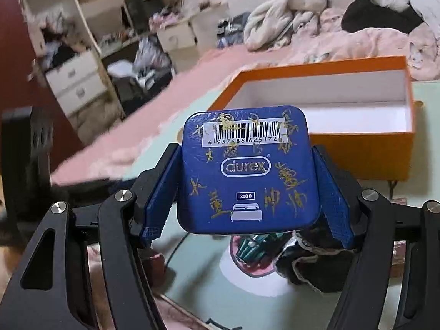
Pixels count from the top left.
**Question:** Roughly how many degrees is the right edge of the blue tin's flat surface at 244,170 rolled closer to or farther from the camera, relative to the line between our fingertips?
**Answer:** Closer to the camera by 4°

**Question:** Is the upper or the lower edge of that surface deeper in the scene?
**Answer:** The upper edge

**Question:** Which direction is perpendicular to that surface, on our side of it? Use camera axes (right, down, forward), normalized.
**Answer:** (-0.15, -0.28, -0.95)

